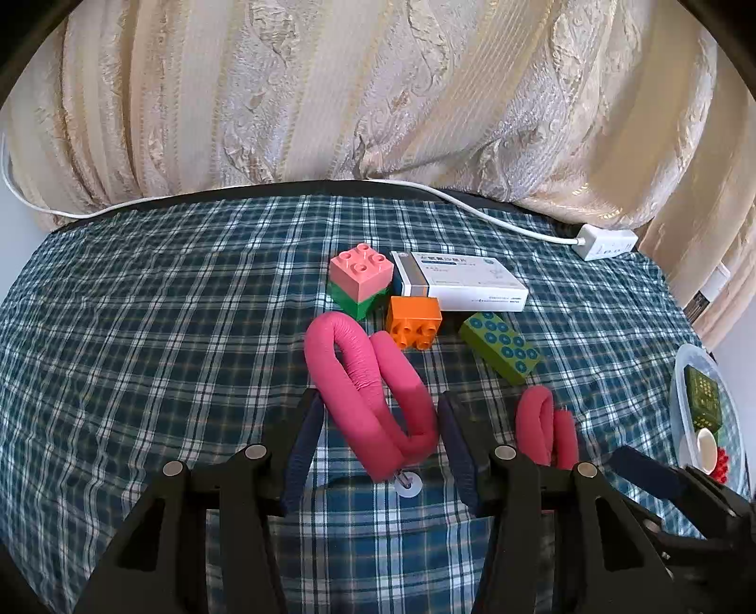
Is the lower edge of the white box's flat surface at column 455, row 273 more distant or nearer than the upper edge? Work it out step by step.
Normal (right, down, forward): (0.08, -0.84, -0.53)
Result: Nearer.
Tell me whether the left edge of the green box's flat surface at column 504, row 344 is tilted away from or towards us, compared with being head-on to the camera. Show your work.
Normal (right, down, forward): (0.10, -0.68, -0.73)
Result: Towards.
